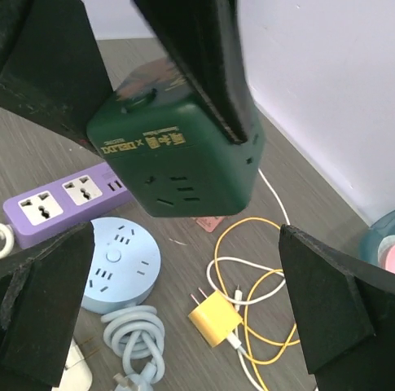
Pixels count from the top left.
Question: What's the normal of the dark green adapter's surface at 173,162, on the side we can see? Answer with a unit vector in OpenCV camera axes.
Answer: x=-0.25, y=0.74, z=-0.63

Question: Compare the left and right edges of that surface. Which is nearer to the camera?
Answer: right

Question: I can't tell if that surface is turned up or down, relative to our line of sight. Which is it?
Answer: down

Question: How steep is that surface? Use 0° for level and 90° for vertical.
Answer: 88 degrees

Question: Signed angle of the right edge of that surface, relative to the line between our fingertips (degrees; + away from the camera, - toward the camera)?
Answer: -15

